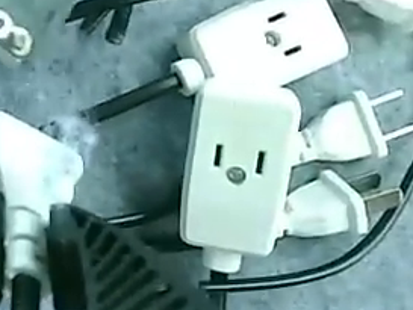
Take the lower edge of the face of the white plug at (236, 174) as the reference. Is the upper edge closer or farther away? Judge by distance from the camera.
Closer
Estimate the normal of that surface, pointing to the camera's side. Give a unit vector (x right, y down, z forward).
(-0.06, 0.22, -0.97)
